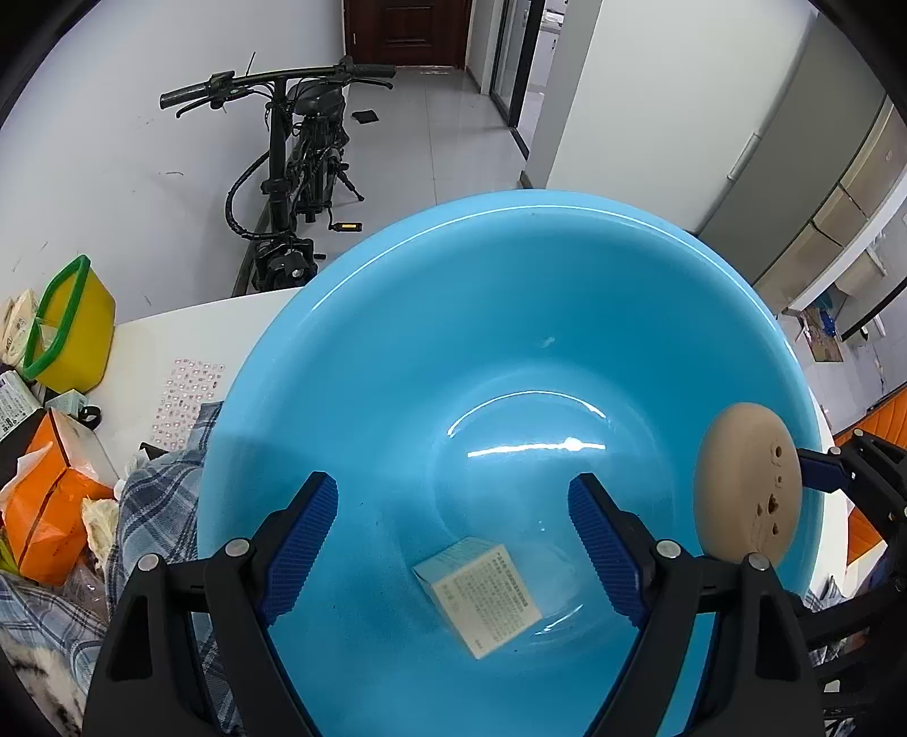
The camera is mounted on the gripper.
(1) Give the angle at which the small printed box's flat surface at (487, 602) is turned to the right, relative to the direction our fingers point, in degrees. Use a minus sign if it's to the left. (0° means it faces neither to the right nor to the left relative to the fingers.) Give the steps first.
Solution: Normal (right, down, forward): [0.17, -0.33, -0.93]
Fingers: [-0.01, -0.23, 0.97]
Result: 11
